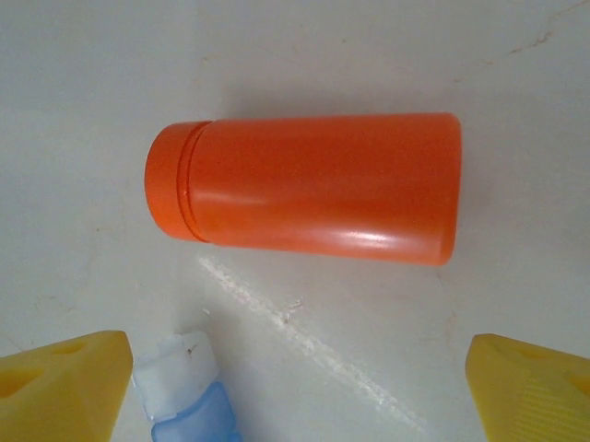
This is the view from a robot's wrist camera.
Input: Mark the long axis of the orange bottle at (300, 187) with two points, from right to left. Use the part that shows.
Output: (459, 198) and (144, 176)
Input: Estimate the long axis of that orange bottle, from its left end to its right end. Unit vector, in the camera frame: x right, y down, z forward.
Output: x=0.96, y=0.09, z=-0.26
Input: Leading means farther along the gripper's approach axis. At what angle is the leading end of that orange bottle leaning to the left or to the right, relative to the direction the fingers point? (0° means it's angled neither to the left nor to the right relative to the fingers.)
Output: 75° left
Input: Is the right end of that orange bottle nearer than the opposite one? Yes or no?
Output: Yes
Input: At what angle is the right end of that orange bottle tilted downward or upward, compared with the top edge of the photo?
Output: 4° down
